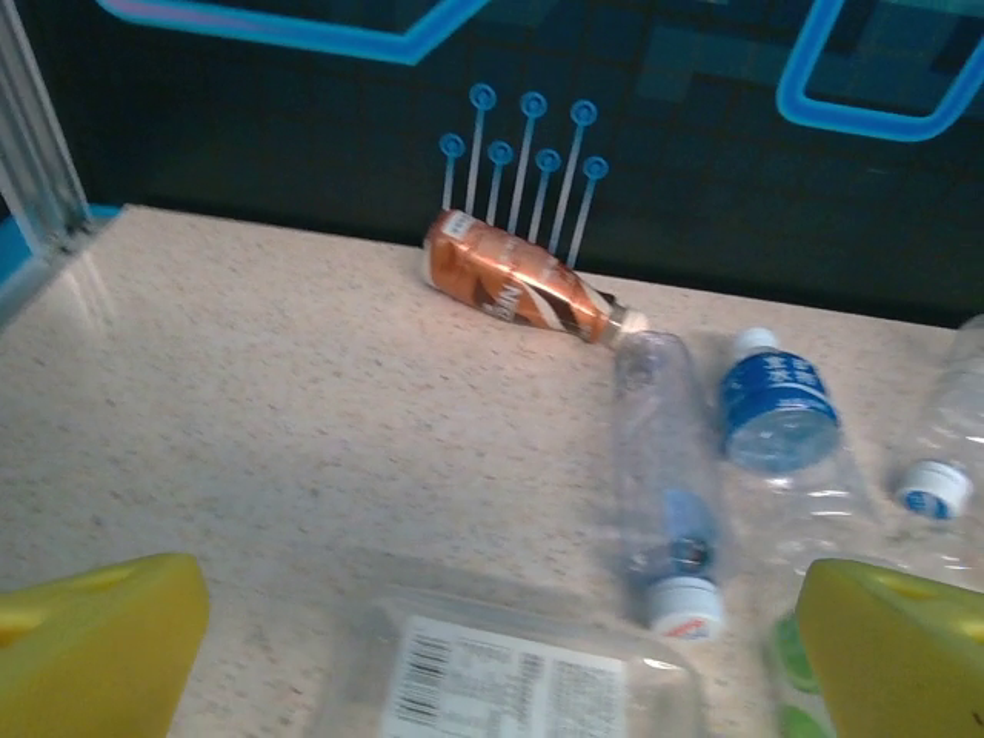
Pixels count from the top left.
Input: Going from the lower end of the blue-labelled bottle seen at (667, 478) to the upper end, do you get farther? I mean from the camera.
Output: Yes.
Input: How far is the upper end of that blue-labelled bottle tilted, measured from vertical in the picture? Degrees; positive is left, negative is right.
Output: 7
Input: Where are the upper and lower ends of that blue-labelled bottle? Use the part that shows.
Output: (649, 331) and (686, 638)
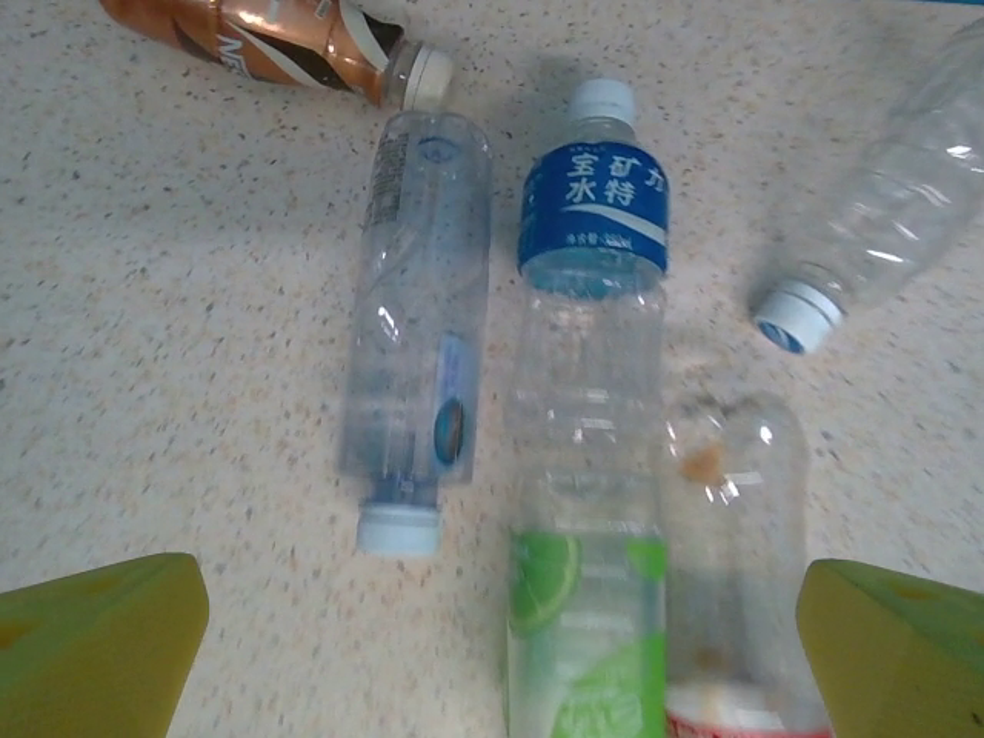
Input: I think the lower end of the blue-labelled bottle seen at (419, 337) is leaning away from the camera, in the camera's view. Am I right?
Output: No.
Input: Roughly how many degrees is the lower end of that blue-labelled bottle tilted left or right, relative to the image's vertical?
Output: Left by 4°.
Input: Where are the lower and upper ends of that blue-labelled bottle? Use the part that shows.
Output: (405, 556) and (435, 112)
